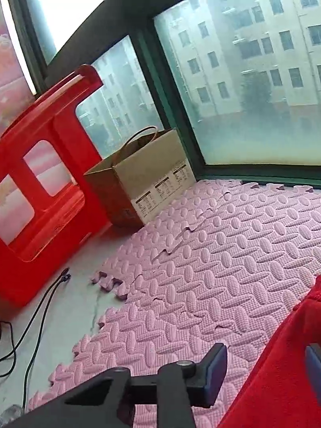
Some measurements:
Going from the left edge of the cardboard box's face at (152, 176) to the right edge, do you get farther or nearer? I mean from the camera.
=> Farther
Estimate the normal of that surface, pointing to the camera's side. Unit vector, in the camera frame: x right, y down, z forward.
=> (0.60, 0.06, -0.79)
